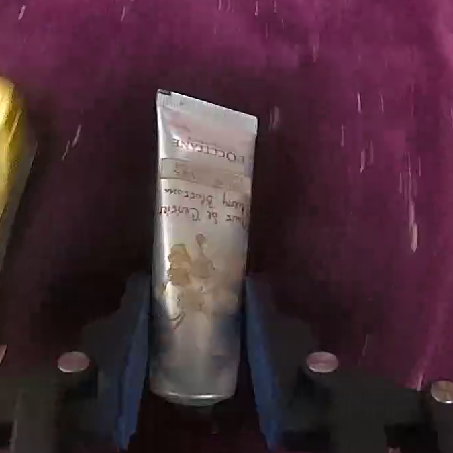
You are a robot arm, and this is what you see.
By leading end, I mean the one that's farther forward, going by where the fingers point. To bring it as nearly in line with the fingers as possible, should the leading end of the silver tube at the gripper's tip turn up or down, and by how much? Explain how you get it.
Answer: Ends: upper (203, 91); lower (198, 405)
Axis, lower to upper (right, down, forward): (0.00, -0.97, 0.23)
Fingers: (-0.08, -0.38, 0.92)
Result: turn it down by 55°
